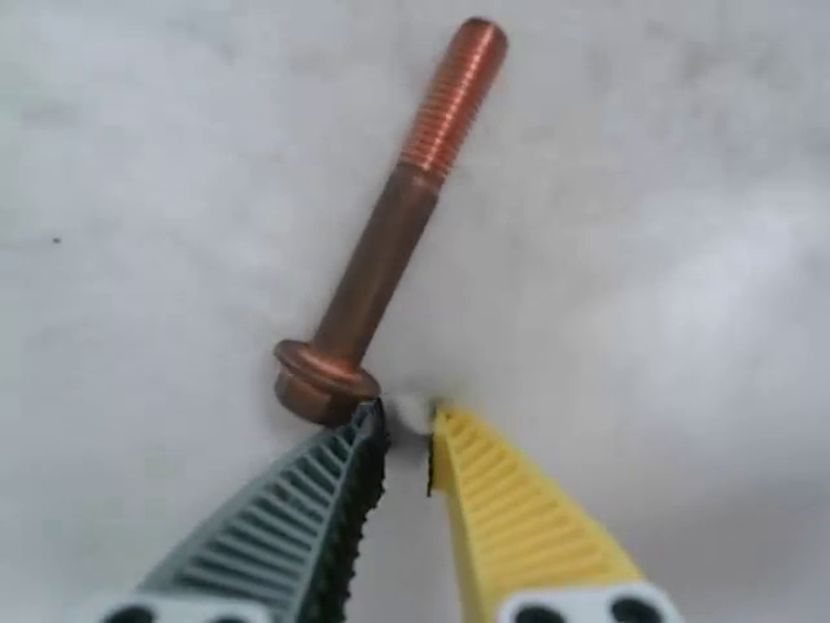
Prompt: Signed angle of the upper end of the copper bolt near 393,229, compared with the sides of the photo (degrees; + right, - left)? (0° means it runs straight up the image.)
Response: 25

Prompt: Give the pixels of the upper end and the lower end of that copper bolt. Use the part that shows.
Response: 491,22 and 303,418

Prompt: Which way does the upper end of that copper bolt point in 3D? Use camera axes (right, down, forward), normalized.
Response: x=0.44, y=-0.89, z=-0.11

